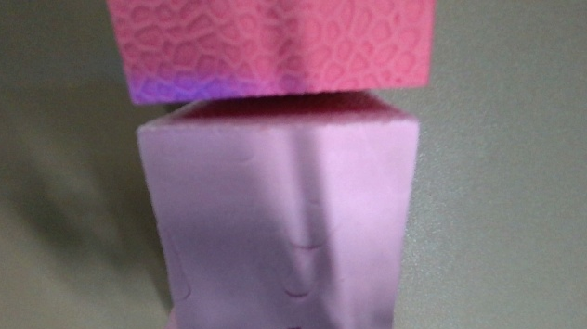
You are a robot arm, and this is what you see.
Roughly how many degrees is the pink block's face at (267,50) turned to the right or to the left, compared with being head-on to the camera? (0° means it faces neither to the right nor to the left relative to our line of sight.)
to the left by 4 deg
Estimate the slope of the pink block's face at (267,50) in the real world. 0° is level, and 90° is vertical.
0 deg
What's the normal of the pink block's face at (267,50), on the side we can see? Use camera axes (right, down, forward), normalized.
[-0.01, 0.29, -0.96]
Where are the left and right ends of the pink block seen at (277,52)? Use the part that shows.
(119,57) and (432,48)
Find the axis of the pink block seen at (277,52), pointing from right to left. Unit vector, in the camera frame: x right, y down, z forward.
[-1.00, 0.02, 0.01]
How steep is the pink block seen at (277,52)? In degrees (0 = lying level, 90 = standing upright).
0 deg
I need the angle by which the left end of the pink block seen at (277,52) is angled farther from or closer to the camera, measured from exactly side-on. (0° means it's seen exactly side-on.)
farther from the camera by 3 deg
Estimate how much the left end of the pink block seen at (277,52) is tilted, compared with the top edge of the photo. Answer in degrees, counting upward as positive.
-2
